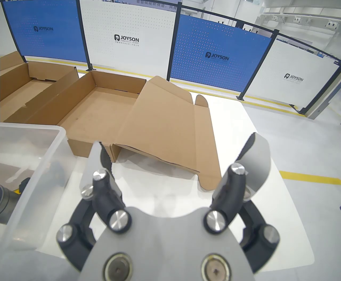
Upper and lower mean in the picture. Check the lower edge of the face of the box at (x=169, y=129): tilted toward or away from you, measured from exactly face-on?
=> toward
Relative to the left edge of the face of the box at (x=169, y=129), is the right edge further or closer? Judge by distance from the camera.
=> further
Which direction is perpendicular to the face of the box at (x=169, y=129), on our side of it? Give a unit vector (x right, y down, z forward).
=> (0.42, -0.58, -0.70)
